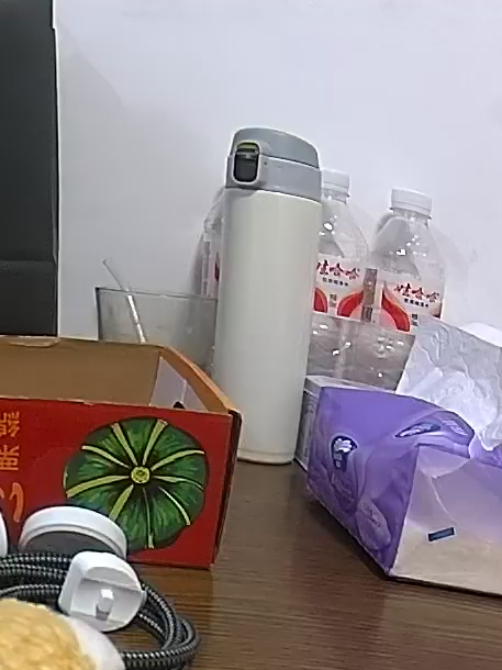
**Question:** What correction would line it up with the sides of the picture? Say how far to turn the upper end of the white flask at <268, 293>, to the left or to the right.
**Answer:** Turn it left by 3°.

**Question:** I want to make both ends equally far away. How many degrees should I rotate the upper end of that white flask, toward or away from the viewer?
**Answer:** Turn it away from the viewer by 3°.

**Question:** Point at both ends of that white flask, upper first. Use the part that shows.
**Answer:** <273, 129> and <254, 460>

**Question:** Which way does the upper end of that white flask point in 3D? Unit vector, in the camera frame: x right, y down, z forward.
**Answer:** (0.10, -0.99, -0.11)

